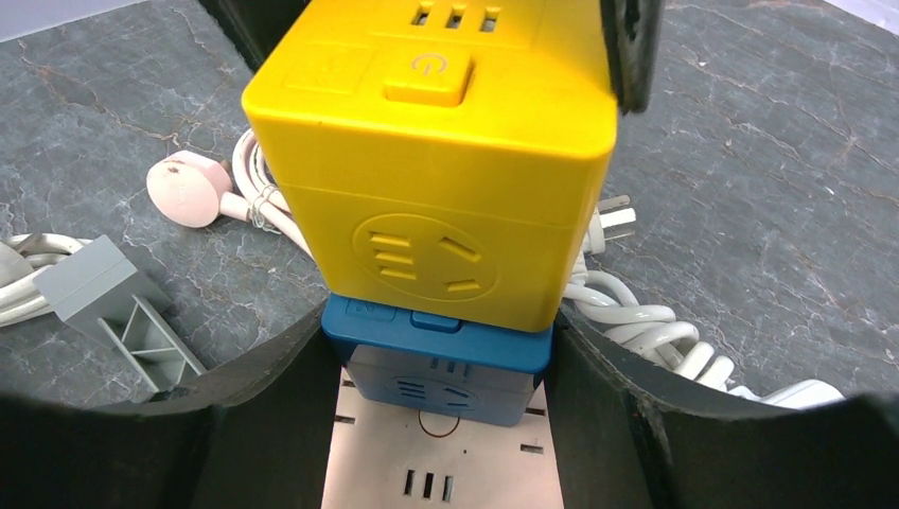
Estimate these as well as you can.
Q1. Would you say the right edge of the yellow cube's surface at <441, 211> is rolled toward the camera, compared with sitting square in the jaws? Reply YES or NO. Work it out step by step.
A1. Normal (right, down, forward): [-0.20, 0.80, -0.57]
Line between the fingertips: [1.00, 0.00, 0.00]
Result: YES

